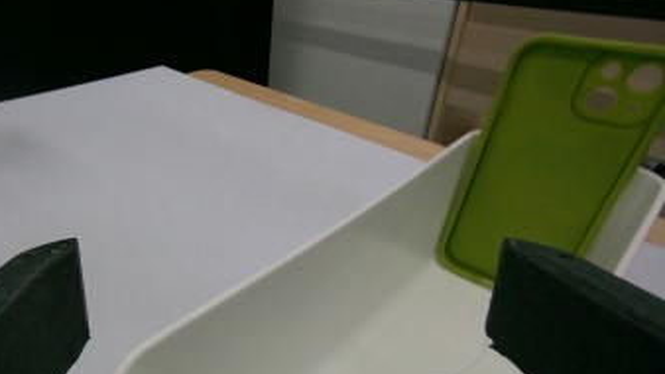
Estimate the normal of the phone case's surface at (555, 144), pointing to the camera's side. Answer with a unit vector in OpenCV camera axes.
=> [-0.47, 0.24, -0.85]
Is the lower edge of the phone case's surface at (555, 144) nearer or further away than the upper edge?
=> further away
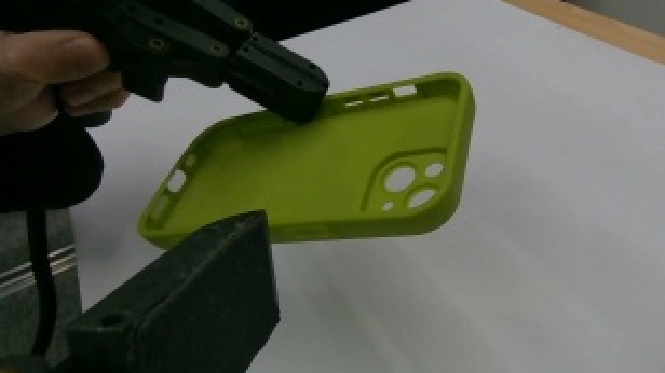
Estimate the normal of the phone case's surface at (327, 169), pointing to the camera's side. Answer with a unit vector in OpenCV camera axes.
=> [-0.50, -0.60, -0.62]
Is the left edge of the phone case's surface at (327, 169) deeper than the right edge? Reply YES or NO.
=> YES
